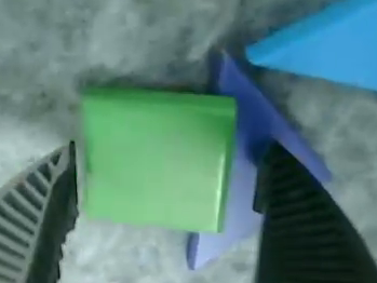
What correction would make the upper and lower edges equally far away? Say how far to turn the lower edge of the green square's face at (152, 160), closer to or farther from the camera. turn it 30° closer to the camera
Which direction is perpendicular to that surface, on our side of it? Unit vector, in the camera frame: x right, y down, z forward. (0.04, 0.47, -0.88)
